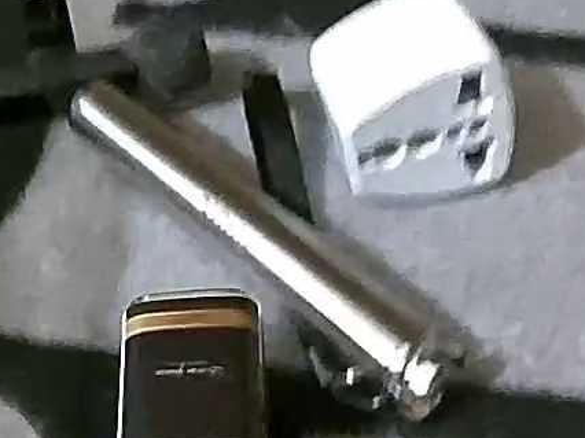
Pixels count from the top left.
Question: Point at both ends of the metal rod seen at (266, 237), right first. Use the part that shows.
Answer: (450, 388) and (78, 90)

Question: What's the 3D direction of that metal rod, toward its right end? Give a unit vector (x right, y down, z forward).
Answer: x=0.70, y=0.53, z=-0.48

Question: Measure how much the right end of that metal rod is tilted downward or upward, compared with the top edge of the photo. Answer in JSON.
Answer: {"direction": "down", "degrees": 39}

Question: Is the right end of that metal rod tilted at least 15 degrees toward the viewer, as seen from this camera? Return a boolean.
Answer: True

